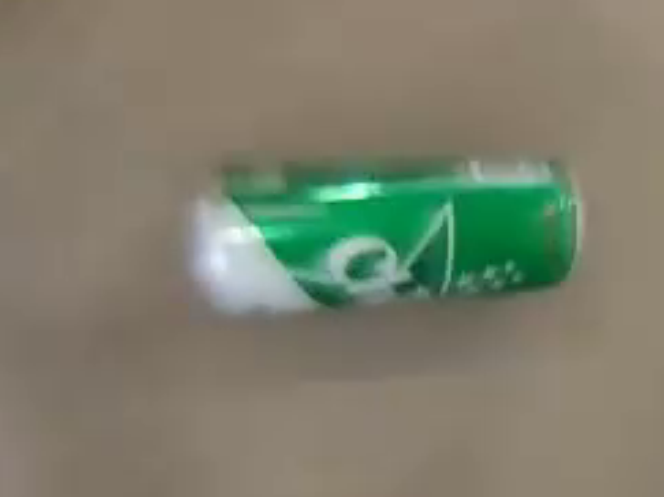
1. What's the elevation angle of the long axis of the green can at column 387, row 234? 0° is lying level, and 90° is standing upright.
2 deg
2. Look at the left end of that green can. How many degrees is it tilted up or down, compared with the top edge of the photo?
down by 3 deg
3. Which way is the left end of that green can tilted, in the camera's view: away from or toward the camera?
toward the camera
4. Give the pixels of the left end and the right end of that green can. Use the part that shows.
column 191, row 247 and column 583, row 225
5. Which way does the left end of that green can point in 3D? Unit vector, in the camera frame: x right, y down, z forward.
[-0.98, 0.05, -0.19]
